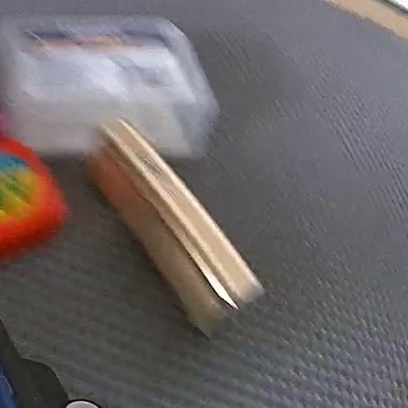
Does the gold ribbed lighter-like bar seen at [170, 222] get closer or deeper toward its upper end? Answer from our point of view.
Deeper.
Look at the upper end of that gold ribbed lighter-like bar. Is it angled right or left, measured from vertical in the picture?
Left.
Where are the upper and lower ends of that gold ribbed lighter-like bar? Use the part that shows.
[97, 133] and [236, 315]
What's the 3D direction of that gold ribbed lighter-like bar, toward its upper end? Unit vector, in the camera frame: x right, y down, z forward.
x=-0.64, y=-0.71, z=0.28
